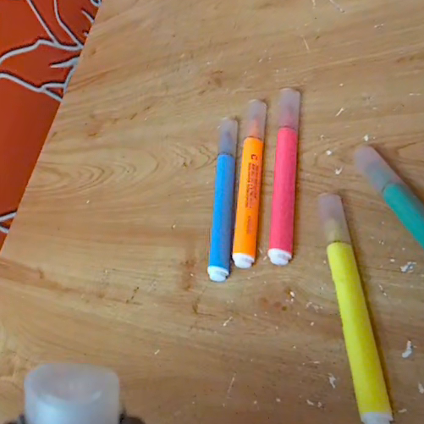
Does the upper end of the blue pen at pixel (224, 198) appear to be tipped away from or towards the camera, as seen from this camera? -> away
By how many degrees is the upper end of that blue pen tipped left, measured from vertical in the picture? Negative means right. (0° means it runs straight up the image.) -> -4
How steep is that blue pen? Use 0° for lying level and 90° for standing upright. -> 1°
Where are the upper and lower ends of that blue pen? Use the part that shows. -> (229, 118) and (219, 281)
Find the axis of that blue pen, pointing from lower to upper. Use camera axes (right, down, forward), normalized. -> [0.08, -0.87, 0.48]
